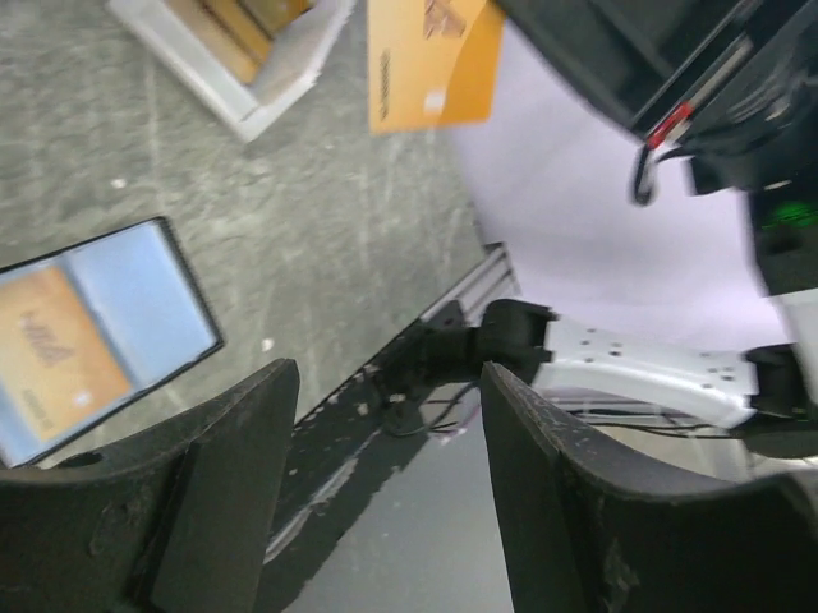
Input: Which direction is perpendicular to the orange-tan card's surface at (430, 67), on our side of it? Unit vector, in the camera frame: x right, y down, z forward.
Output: x=0.35, y=0.61, z=-0.71
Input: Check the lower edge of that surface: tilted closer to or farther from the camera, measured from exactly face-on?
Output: farther
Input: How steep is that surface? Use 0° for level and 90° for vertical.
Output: 52 degrees
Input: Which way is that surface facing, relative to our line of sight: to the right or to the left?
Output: right
